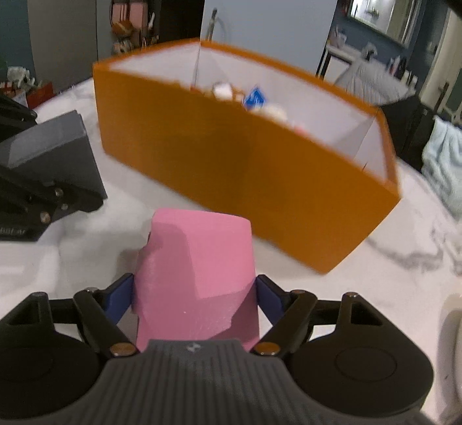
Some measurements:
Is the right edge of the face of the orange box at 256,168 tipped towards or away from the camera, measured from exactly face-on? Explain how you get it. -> Normal (right, down, forward): (-0.46, 0.61, -0.65)
Result: towards the camera
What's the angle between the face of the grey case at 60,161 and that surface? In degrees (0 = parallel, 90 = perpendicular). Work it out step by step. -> Normal (right, down, forward): (0.55, 0.77, -0.32)
Other normal: (-0.46, 0.61, -0.65)
Result: 65°
